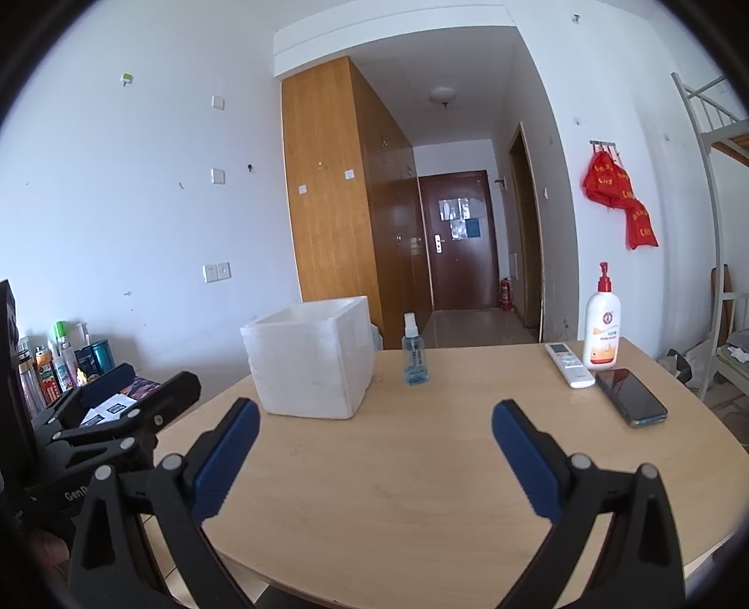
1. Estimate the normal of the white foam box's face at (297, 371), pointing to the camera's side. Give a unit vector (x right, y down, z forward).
(-0.24, 0.21, -0.95)
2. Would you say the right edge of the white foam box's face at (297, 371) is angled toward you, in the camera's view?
yes
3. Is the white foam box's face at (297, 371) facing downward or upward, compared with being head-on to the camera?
down
